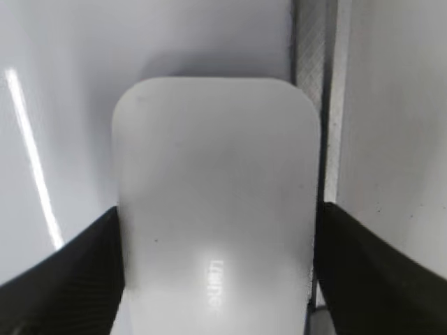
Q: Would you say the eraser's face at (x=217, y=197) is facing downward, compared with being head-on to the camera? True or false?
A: True.
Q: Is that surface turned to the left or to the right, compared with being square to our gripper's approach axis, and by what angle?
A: 0°.
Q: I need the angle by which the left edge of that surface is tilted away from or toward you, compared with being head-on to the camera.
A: 0°.
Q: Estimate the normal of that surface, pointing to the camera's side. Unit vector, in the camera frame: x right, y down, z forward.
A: x=0.02, y=0.28, z=-0.96
